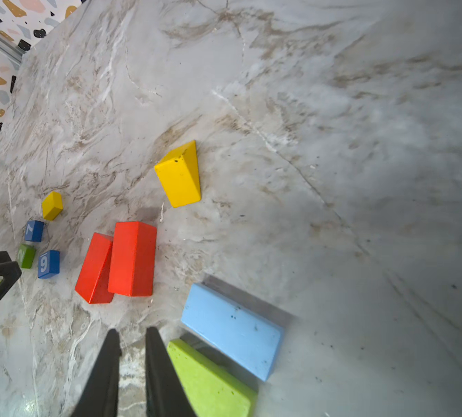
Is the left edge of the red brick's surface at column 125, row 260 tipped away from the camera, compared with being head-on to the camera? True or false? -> true
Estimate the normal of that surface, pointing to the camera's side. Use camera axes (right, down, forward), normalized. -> x=-0.33, y=-0.25, z=-0.91
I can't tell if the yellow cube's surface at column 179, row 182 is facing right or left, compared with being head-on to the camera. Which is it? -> left
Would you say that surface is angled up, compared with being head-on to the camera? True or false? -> false
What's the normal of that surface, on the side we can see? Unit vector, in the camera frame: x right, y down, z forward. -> x=-0.16, y=0.51, z=-0.85
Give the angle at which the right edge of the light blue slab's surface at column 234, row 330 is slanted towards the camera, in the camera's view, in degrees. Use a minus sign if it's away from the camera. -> 20
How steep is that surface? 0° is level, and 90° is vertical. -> 1°
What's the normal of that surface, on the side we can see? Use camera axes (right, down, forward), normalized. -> x=-0.33, y=-0.24, z=-0.91
